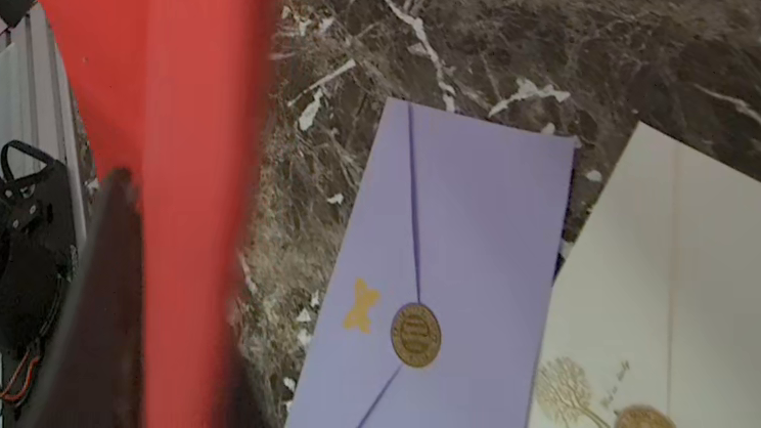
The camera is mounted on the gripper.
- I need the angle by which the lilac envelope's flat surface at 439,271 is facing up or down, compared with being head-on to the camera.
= 19° up
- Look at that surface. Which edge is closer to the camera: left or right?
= Right
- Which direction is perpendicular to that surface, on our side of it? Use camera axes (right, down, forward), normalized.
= [-0.42, -0.35, -0.84]
